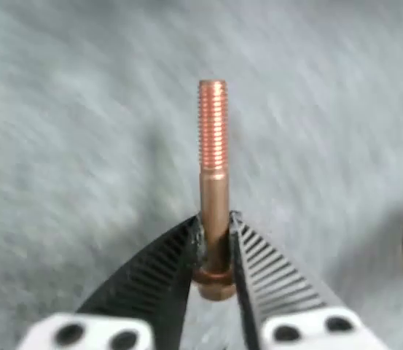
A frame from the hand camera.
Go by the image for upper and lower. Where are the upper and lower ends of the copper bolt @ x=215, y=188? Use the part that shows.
x=212, y=80 and x=218, y=299

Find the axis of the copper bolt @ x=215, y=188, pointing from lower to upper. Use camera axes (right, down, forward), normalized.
(-0.04, -0.97, -0.22)

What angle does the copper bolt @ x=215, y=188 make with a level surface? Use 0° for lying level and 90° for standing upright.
16°

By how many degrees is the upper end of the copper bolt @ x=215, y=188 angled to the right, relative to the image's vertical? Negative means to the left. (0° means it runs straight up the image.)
-2

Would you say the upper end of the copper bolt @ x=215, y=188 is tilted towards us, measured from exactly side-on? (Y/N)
Y

